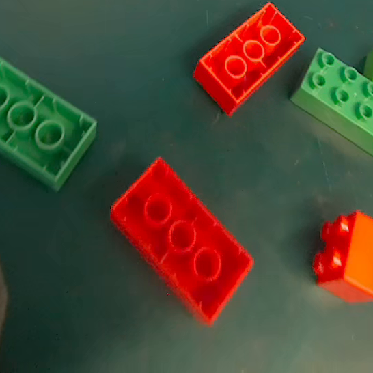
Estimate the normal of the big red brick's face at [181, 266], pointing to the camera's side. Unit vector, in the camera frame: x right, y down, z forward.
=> [0.11, -0.19, -0.98]
